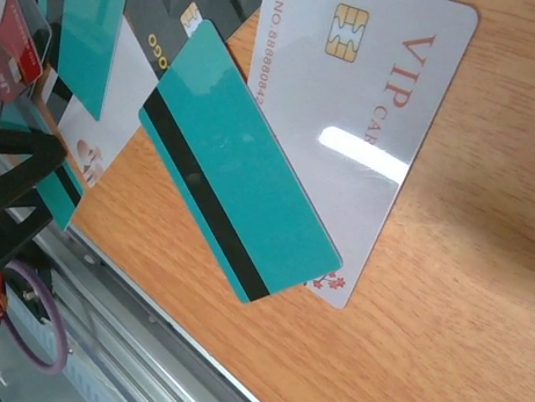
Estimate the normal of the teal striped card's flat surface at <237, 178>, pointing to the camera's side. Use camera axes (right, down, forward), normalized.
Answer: [-0.63, 0.30, -0.72]
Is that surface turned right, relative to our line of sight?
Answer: No.
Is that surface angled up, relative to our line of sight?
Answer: No.
